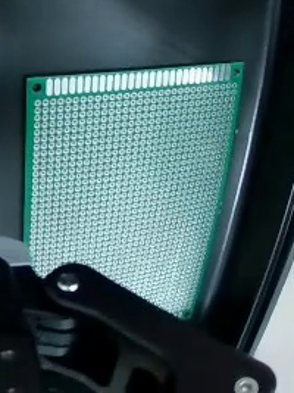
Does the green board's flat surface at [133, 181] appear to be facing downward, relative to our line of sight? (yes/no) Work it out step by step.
Normal (right, down, forward): [0.40, 0.51, -0.76]
Result: Yes
